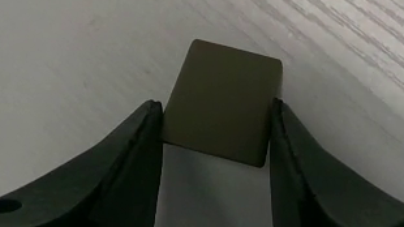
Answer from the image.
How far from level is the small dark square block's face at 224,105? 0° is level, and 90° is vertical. 36 degrees.
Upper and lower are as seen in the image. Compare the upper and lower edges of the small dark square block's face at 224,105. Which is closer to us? The lower edge.
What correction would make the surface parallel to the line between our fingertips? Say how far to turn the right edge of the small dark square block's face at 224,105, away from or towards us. Turn it towards us by 4 degrees.
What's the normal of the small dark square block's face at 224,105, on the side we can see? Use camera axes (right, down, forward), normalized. (0.01, -0.50, -0.86)
